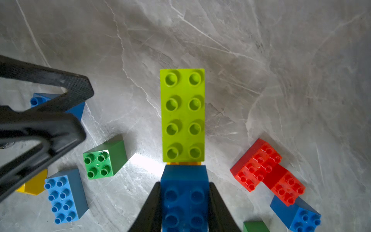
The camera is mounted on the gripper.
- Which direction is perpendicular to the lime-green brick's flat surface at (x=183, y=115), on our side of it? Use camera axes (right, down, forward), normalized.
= [0.02, 0.07, -1.00]
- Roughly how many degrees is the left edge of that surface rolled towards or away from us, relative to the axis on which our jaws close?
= towards by 1°
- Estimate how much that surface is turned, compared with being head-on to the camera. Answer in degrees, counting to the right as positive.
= 0
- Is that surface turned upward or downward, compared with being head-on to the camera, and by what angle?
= down by 3°
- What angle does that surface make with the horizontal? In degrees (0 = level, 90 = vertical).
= 2°
